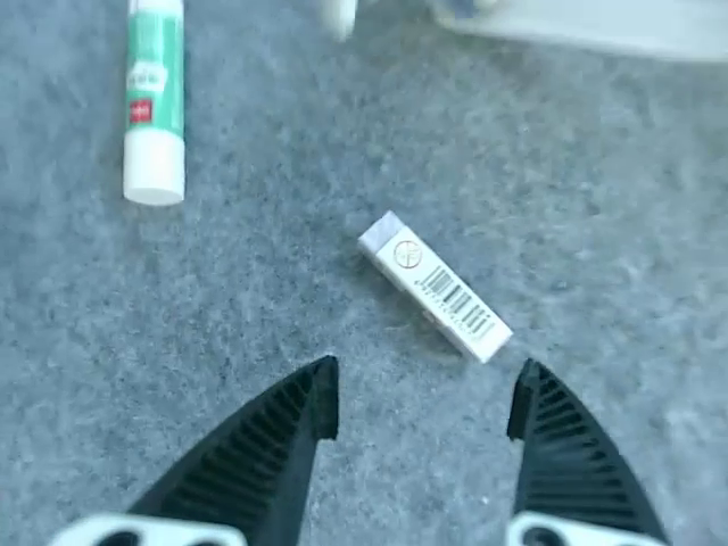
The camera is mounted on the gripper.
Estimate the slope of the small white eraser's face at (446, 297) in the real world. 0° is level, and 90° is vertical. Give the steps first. Normal (right, down, forward): (0.02, -0.20, -0.98)
Up: (0.03, -0.21, -0.98)
Result: 1°.
